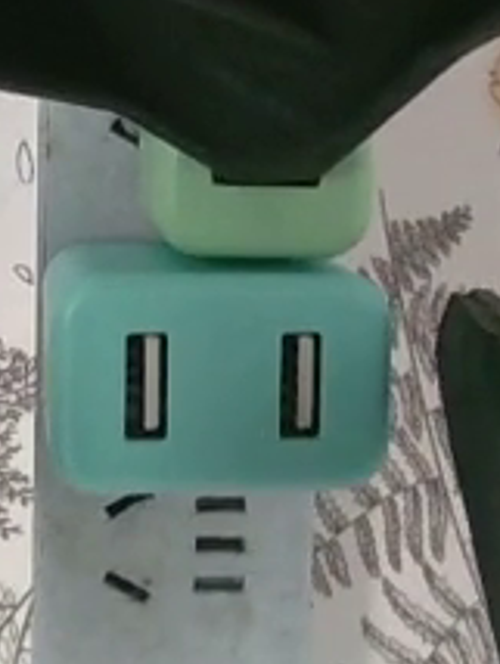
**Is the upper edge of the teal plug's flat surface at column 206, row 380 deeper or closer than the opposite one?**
Closer

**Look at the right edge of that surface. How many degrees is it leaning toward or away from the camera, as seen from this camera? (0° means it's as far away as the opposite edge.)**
Away by 6 degrees

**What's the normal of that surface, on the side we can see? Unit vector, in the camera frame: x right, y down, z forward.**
(0.13, 0.11, -0.99)

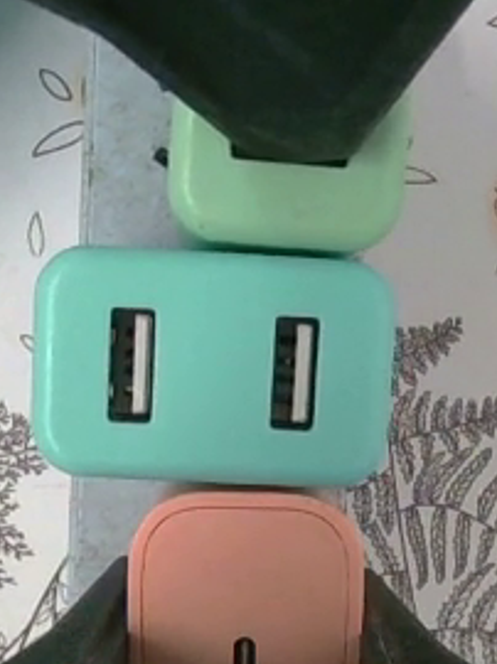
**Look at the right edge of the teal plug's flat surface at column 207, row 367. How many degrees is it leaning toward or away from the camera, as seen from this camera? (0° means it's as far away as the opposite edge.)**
0 degrees

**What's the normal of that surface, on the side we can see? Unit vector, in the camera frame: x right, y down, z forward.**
(0.04, 0.02, -1.00)

